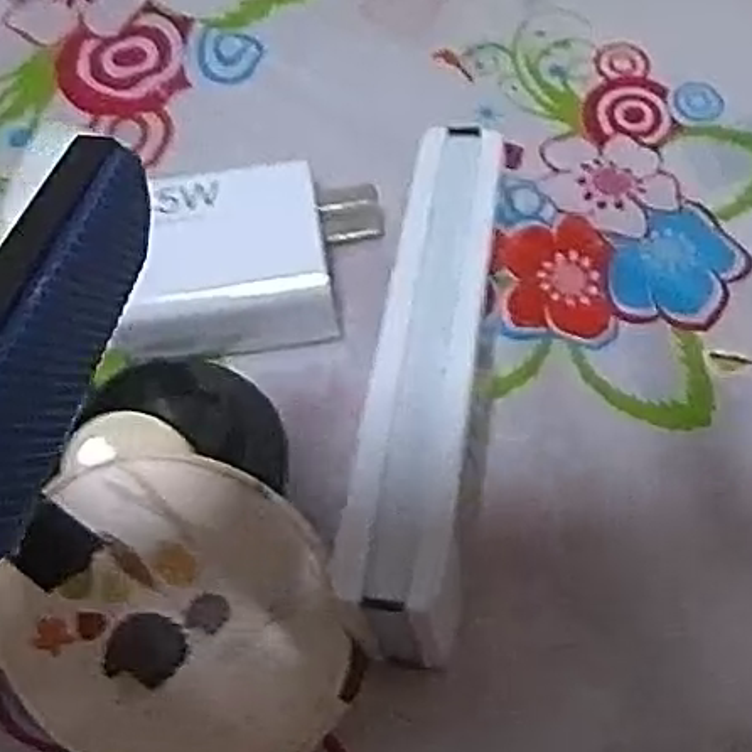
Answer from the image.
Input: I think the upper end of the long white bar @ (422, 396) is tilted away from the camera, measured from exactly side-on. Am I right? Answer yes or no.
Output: yes
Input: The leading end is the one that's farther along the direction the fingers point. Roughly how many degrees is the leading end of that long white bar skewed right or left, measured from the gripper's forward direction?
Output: 5° right
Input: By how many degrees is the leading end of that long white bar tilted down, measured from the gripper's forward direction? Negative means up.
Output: -18
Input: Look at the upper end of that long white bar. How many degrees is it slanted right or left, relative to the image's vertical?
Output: 7° right
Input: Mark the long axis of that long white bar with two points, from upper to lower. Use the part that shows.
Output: (457, 123) and (386, 664)
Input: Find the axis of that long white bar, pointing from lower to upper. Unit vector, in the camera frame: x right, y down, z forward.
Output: x=0.14, y=-0.86, z=0.48
